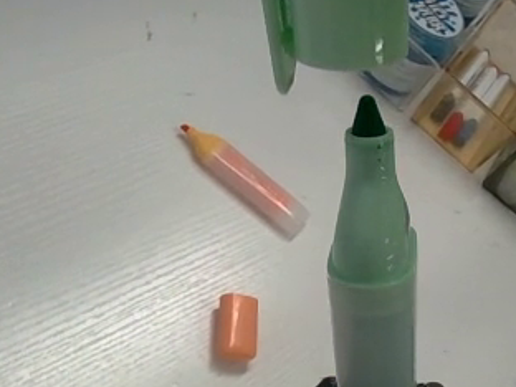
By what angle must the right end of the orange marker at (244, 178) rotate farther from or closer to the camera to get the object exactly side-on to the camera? turn it farther from the camera by 8 deg
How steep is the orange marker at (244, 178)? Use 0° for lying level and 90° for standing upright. 1 deg
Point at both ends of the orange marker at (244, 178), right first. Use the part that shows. (302, 228) and (182, 125)
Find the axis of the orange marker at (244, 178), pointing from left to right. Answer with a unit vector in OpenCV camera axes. (0.75, 0.65, -0.11)
